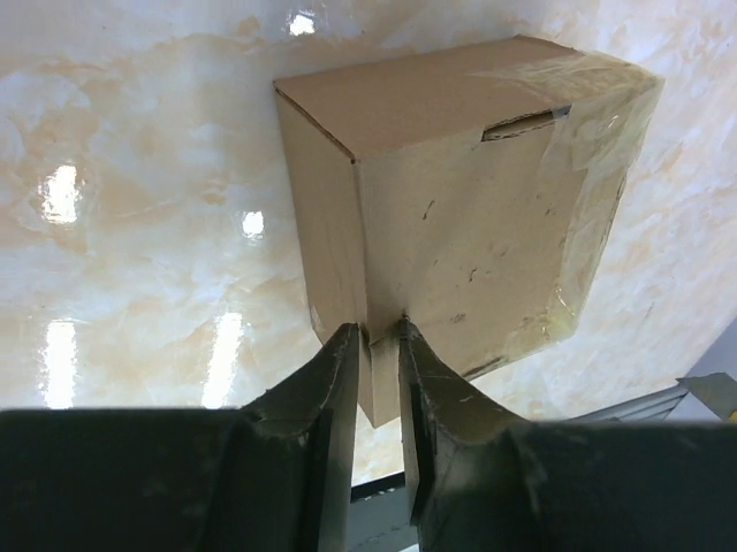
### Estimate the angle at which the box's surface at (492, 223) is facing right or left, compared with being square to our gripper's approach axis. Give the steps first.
Normal (right, down, forward): x=0.45, y=0.58, z=-0.68
Fingers: x=0.02, y=-0.76, z=0.65
Result: Right by 29 degrees

